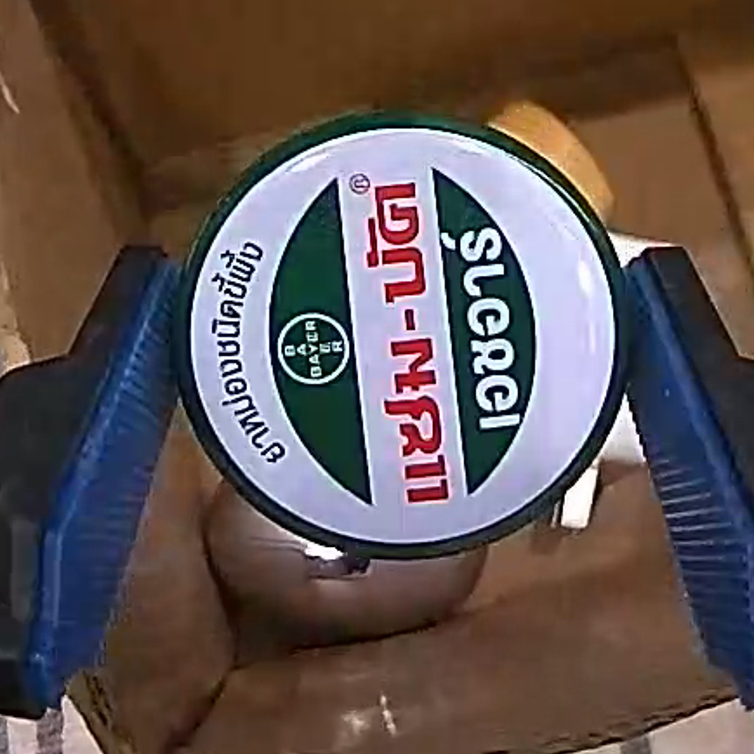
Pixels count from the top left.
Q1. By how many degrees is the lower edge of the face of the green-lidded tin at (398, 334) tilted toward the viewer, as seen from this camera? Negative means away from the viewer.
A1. -3

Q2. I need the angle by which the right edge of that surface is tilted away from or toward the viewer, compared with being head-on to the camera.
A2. Away from the viewer by 1 degree

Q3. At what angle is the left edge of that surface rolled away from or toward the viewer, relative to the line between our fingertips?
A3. 0 degrees

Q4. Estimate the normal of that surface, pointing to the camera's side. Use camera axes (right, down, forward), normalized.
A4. x=0.00, y=0.09, z=-1.00

